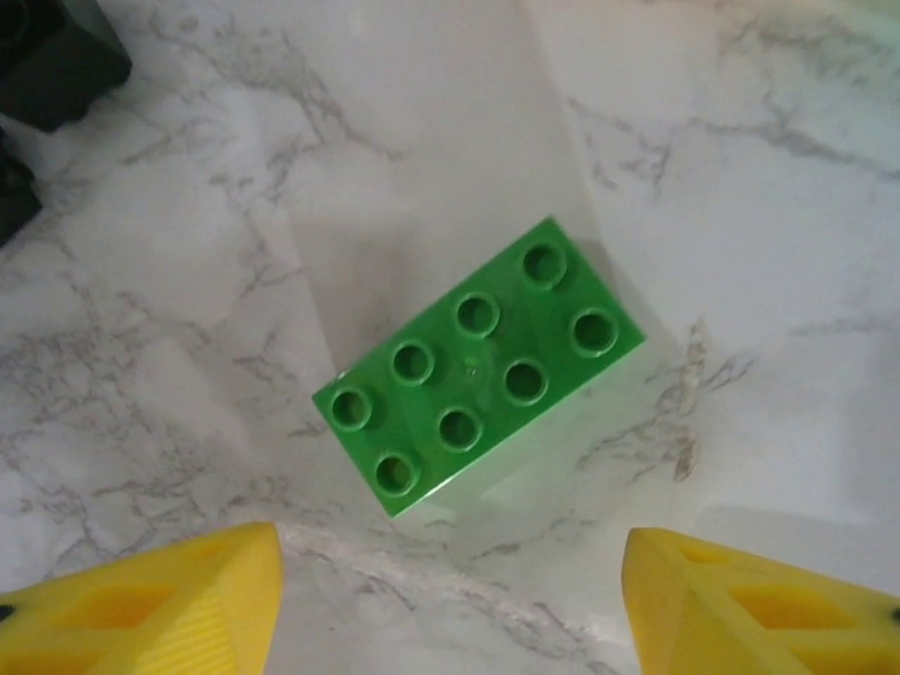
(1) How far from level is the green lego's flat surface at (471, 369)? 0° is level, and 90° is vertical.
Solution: 2°
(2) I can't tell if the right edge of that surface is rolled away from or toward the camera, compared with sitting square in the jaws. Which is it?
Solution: Toward
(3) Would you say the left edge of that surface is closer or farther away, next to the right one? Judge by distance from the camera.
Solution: Farther away
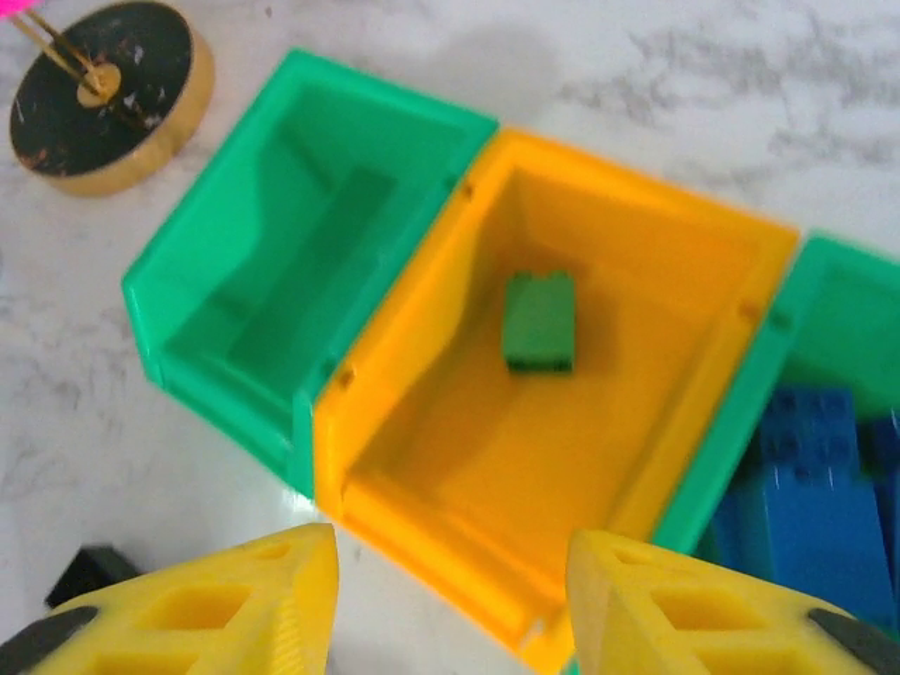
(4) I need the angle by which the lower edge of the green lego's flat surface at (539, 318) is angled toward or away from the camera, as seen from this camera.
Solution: 21° toward
